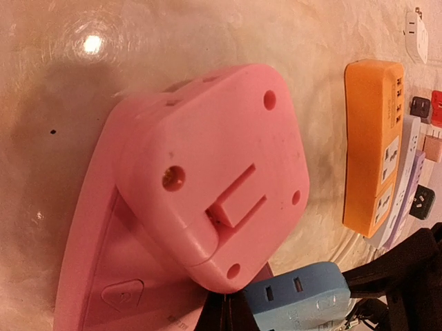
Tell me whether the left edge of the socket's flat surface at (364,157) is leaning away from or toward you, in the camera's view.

Away

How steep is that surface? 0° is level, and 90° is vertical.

88°

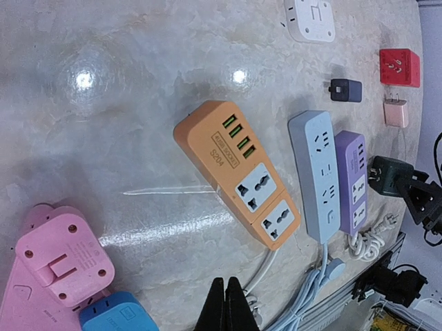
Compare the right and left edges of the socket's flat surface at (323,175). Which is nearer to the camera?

Left

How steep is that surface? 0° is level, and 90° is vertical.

0°

